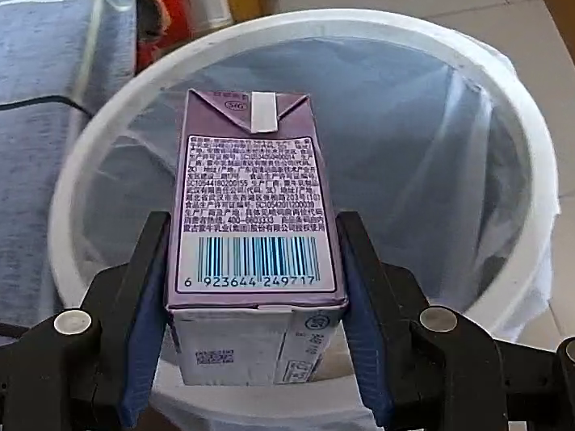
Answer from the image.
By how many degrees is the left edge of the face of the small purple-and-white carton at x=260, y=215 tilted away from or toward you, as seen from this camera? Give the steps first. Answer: Normal (right, down, forward): [0.08, -0.62, -0.78]
Result: Toward me by 3°
